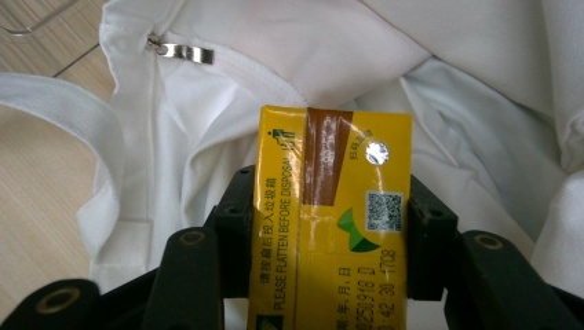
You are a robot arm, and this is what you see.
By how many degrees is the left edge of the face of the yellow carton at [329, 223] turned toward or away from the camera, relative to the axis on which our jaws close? 1° away from the camera
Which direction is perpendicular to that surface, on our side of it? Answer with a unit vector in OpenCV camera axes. [-0.01, -0.07, -1.00]
